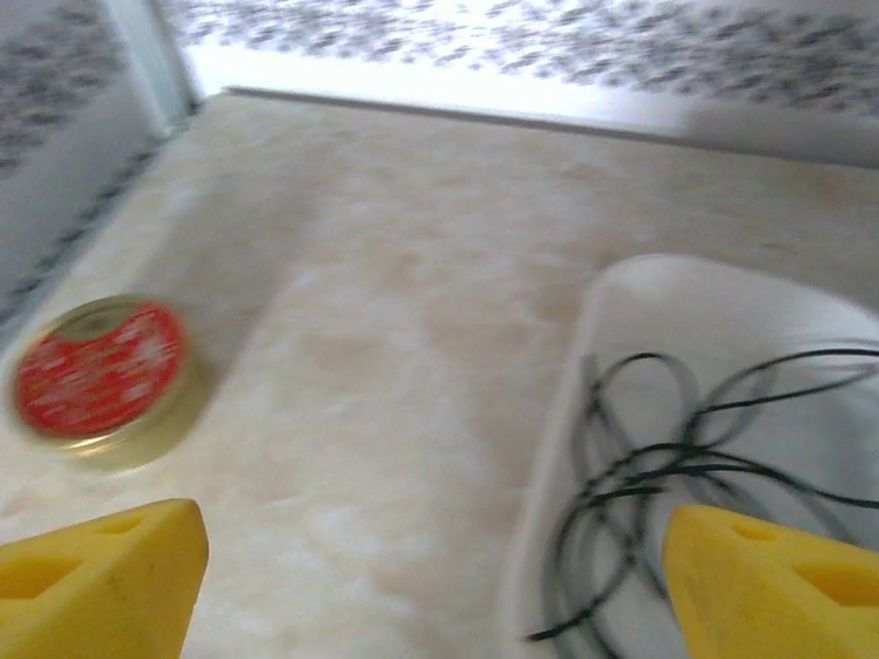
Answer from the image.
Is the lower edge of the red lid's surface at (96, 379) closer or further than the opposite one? closer
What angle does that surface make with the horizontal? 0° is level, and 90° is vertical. 1°
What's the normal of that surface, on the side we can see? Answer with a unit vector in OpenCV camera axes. [0.02, -0.60, -0.80]
